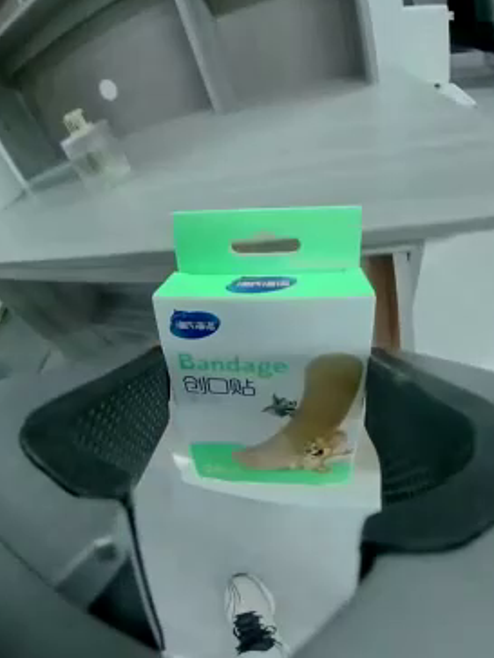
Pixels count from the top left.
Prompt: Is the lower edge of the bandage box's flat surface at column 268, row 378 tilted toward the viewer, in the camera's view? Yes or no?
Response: No.

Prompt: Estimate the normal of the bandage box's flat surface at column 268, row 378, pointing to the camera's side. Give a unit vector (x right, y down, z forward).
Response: (-0.10, 0.51, -0.85)

